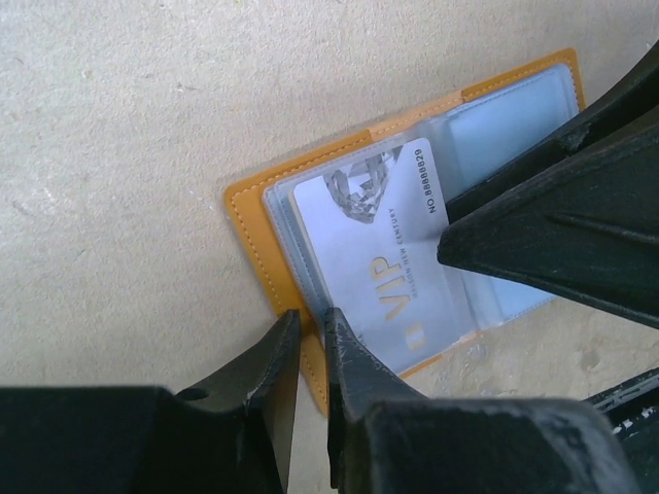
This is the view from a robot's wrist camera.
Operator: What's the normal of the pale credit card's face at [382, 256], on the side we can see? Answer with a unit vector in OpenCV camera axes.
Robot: (0.26, 0.21, -0.94)
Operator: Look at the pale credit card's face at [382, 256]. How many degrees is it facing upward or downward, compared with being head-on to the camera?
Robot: 14° down.
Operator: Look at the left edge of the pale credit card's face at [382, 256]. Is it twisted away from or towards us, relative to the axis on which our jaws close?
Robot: Towards.
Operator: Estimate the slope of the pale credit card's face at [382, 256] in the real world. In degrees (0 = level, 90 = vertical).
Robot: 3°.
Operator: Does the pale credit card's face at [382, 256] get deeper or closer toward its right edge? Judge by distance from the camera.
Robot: Deeper.
